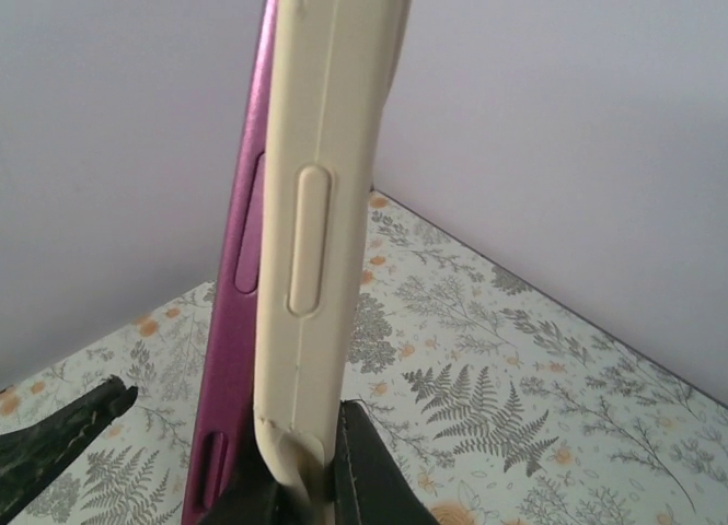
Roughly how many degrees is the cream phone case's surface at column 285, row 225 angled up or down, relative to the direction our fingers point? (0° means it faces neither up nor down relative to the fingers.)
4 deg up

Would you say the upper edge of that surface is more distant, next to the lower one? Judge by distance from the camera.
No

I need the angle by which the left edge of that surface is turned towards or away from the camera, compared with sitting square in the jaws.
8 deg towards

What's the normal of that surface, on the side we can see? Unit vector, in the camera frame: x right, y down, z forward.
x=0.22, y=0.36, z=-0.91

